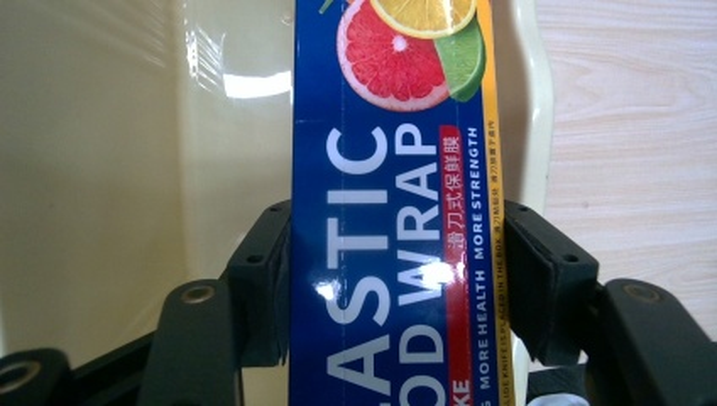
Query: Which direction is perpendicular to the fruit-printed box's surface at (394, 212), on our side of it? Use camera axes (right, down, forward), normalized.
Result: [0.02, -0.12, -0.99]
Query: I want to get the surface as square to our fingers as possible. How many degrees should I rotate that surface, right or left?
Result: Turn it 1° left
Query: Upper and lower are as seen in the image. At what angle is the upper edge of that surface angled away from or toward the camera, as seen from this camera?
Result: 6° away from the camera
